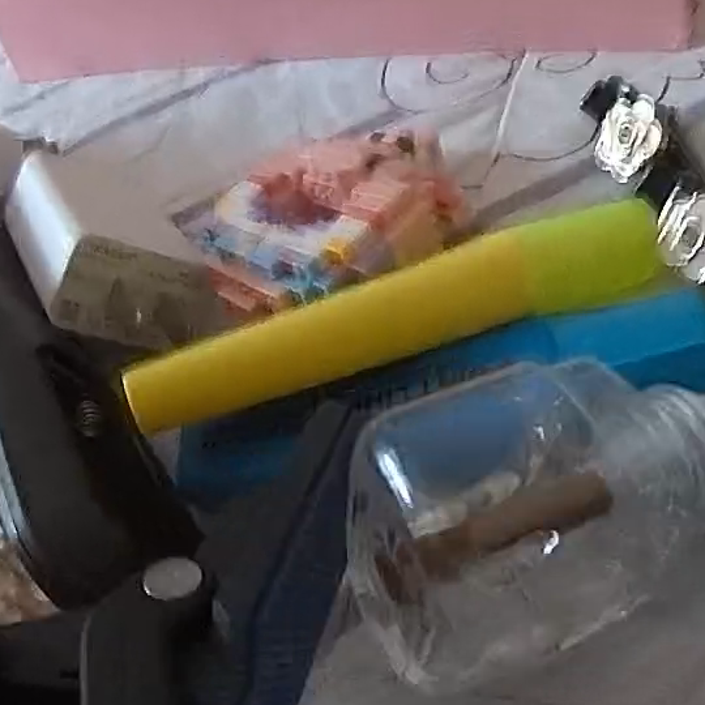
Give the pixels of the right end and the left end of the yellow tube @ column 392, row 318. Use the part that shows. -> column 657, row 225 and column 129, row 407
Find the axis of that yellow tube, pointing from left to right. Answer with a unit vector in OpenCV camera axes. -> x=0.94, y=-0.33, z=0.06
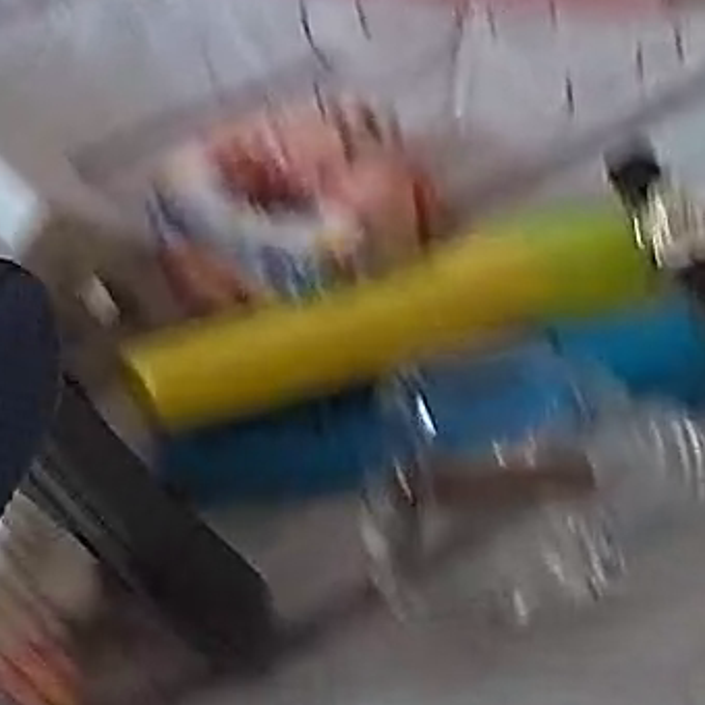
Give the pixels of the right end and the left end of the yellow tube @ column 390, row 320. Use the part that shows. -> column 644, row 228 and column 134, row 402
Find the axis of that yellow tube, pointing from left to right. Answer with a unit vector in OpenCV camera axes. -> x=0.90, y=-0.32, z=0.30
